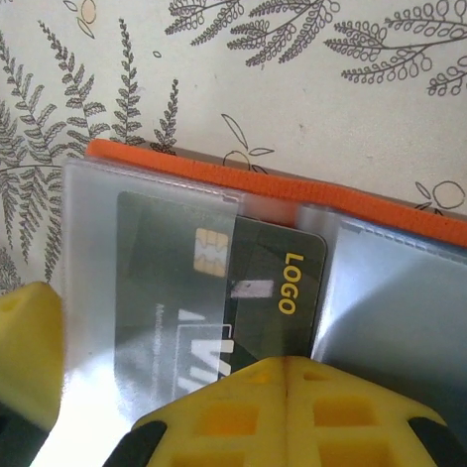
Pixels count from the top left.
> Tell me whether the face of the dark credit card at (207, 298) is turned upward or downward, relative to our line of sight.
downward
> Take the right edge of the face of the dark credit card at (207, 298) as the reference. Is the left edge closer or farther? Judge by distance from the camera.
farther
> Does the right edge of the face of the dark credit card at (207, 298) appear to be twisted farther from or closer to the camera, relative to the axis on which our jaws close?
closer to the camera
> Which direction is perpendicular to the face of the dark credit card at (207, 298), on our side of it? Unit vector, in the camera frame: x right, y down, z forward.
[-0.46, 0.26, -0.85]
